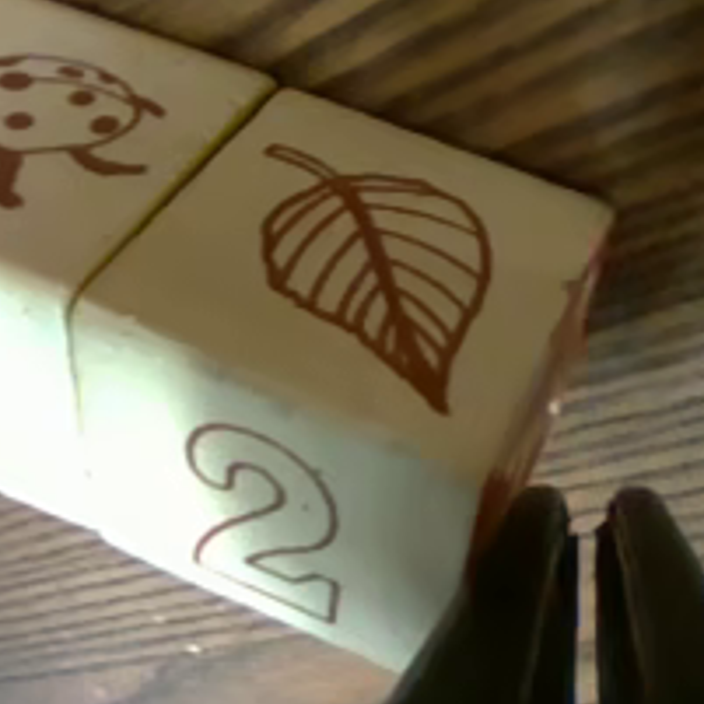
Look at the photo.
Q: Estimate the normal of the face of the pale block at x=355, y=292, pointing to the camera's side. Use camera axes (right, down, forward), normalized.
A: (0.03, -0.60, -0.80)
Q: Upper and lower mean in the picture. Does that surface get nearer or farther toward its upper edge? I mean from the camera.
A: farther
